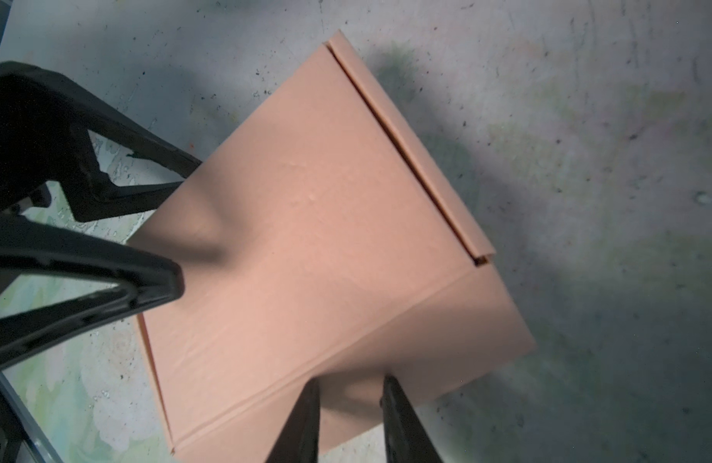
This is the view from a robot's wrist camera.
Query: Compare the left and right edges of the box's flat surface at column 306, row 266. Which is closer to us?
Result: right
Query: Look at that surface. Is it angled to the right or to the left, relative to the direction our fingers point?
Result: left
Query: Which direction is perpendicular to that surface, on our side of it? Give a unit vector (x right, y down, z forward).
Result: (-0.33, -0.17, -0.93)
